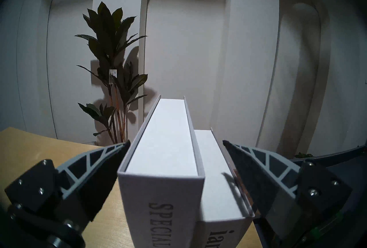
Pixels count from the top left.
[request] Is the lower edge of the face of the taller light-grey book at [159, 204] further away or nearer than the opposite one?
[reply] Further away
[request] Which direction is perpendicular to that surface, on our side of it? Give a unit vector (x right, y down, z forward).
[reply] x=0.04, y=0.41, z=-0.91
